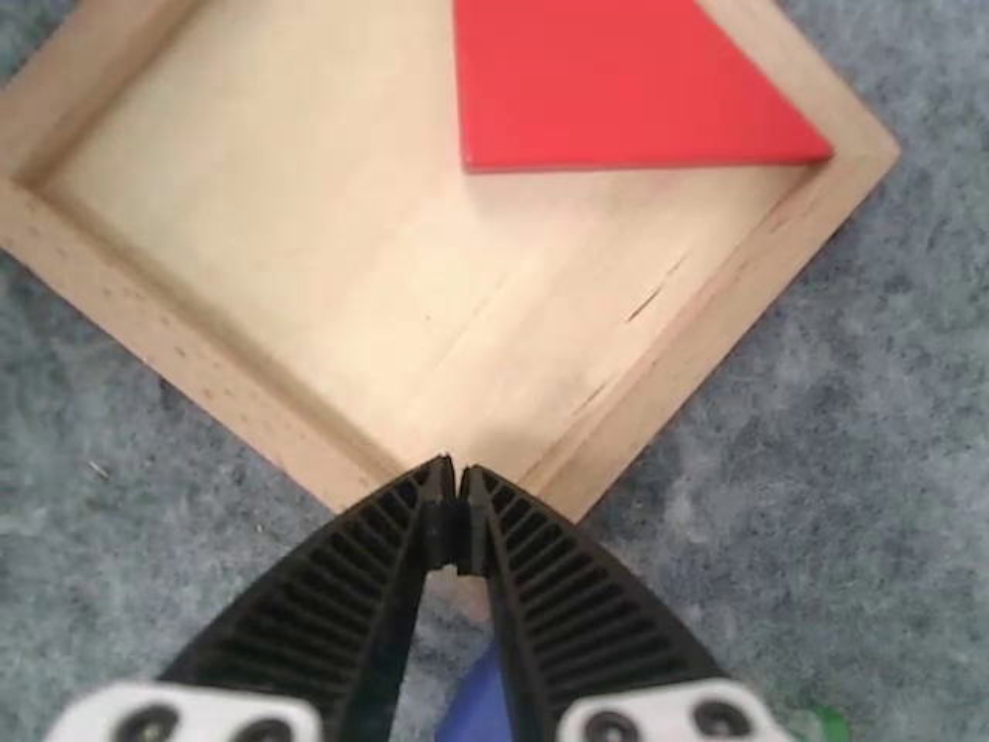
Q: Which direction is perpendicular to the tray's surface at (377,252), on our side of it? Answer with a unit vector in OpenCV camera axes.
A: (0.10, 0.11, -0.99)
